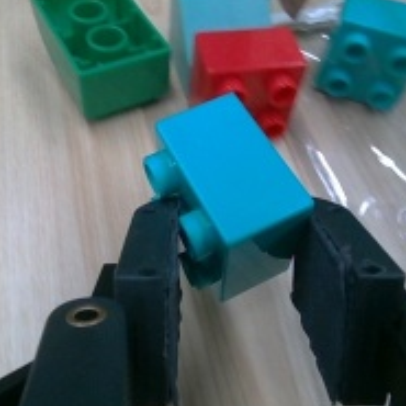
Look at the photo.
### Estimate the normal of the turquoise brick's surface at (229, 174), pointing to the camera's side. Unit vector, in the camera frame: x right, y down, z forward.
(0.00, -0.52, -0.86)

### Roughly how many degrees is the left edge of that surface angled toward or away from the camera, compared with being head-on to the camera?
toward by 3°

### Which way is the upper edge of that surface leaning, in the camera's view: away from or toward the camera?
away

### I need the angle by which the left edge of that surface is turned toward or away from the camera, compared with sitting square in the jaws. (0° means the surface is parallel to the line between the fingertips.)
away by 1°

